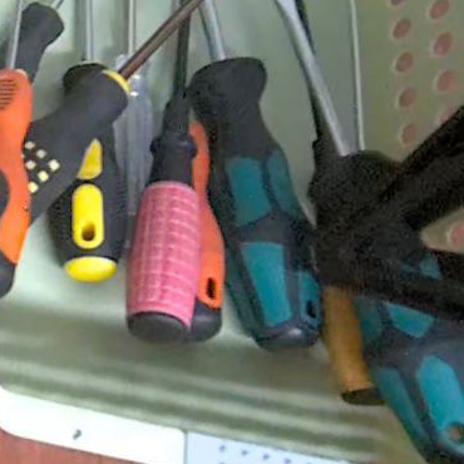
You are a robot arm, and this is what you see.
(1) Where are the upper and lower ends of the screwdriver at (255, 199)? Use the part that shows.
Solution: (220, 56) and (292, 348)
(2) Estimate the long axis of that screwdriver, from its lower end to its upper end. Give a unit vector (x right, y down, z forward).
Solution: [-0.19, -0.93, 0.30]
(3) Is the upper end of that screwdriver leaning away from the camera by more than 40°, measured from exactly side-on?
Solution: No.
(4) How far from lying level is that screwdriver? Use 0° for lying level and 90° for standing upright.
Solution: 5°.
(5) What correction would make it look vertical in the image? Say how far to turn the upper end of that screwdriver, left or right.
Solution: Turn it right by 14°.
